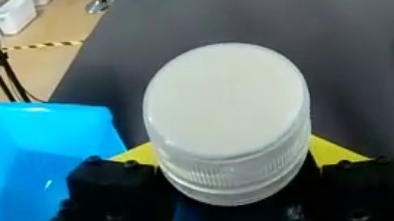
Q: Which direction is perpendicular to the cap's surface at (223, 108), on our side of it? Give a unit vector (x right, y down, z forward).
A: (-0.16, -0.56, -0.81)
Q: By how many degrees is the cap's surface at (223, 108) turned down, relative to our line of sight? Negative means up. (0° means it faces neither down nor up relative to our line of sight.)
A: -35
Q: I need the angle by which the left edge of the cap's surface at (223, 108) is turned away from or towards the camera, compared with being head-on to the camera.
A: 7 degrees away from the camera
